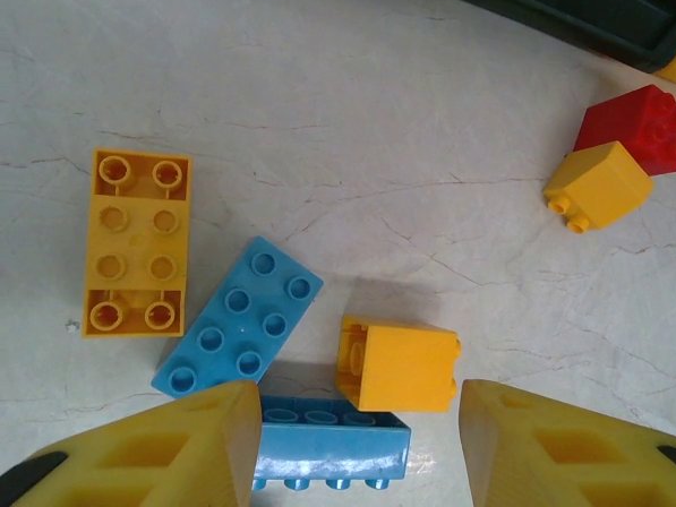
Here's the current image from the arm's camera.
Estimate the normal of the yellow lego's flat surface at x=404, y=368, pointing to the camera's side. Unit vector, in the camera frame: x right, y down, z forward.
[0.29, 0.00, -0.96]
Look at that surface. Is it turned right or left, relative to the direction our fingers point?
Right
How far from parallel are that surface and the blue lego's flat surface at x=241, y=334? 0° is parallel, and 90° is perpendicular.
3 degrees
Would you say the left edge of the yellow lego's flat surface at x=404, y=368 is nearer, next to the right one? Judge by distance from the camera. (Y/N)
Y
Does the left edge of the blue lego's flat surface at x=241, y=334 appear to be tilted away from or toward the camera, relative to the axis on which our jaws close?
Toward the camera
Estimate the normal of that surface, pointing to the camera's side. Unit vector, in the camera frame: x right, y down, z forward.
[0.33, -0.04, -0.94]
